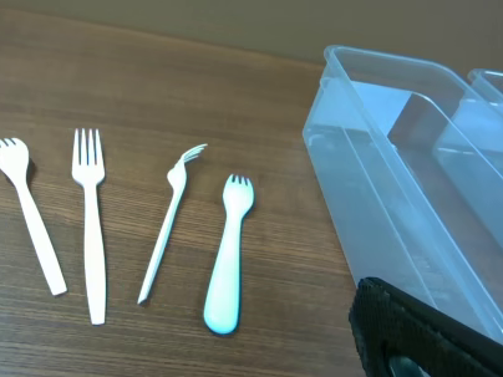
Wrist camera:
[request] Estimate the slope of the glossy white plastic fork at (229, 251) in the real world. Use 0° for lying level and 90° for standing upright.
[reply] 1°.
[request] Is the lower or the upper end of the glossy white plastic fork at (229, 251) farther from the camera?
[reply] Upper.
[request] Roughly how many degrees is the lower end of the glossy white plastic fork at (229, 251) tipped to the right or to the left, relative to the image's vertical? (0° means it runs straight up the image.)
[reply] Left by 8°.
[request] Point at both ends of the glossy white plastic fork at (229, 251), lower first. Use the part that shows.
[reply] (218, 333) and (239, 175)
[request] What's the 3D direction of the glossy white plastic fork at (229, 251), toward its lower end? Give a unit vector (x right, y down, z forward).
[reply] x=-0.06, y=0.64, z=-0.76
